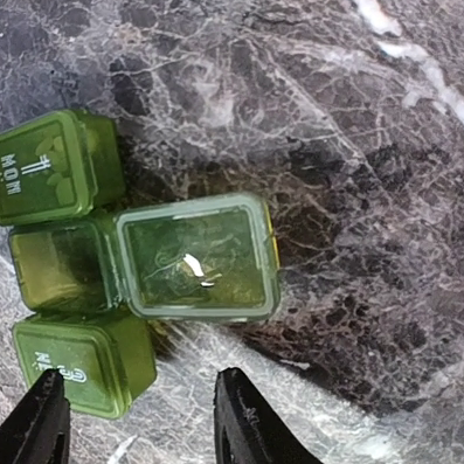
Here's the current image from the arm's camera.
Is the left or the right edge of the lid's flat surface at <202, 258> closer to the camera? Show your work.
Normal (right, down, forward): (-0.35, 0.21, -0.91)
Result: the right edge
